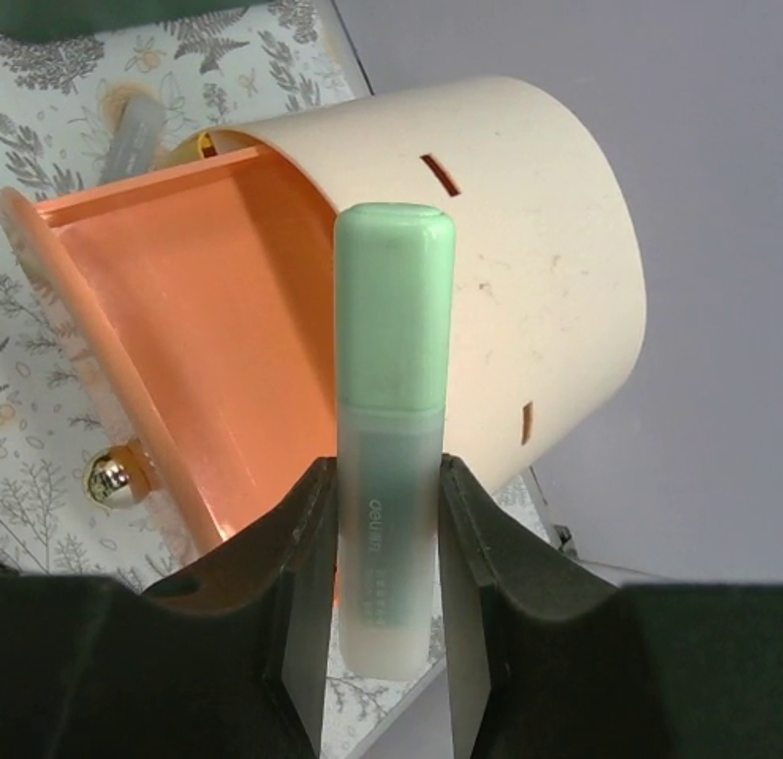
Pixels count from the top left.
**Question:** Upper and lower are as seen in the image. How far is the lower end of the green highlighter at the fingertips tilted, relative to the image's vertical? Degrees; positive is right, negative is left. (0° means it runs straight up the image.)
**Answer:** -3

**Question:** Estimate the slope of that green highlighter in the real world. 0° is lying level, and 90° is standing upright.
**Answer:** 18 degrees

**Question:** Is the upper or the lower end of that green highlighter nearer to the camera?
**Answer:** The upper end

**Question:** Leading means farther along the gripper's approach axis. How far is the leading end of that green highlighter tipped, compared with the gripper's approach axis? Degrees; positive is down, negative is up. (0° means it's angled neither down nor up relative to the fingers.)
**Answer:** -59

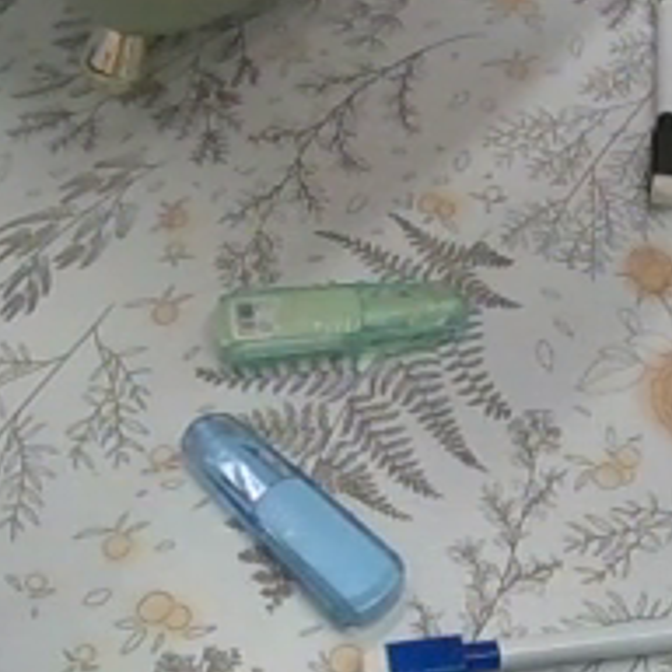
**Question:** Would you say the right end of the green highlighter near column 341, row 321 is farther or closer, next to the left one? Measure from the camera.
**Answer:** Farther

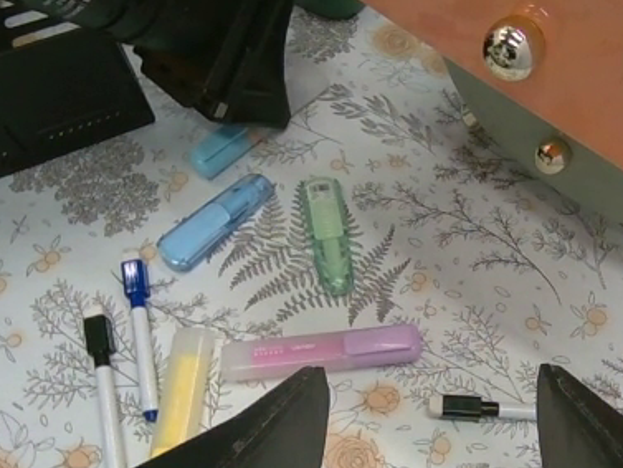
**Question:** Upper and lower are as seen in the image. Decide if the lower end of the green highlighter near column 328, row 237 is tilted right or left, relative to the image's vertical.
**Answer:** Right

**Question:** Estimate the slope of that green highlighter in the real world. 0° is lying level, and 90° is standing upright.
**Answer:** 5 degrees

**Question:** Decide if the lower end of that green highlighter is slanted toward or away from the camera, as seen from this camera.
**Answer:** Toward the camera

